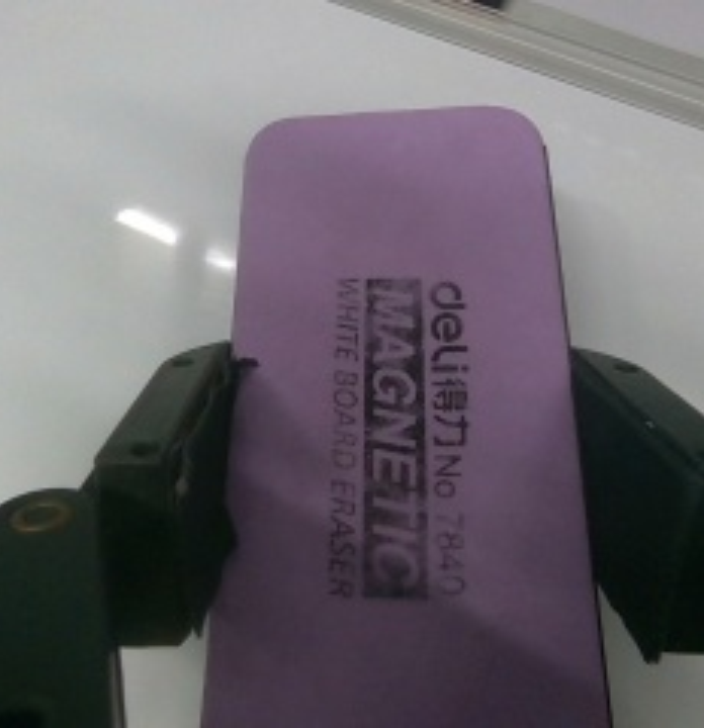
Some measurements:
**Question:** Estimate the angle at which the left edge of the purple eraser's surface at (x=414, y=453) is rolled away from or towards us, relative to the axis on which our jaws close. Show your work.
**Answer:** Normal (right, down, forward): x=-0.08, y=-0.30, z=-0.95
Line between the fingertips: x=1.00, y=0.01, z=0.04
Result: 7 deg away

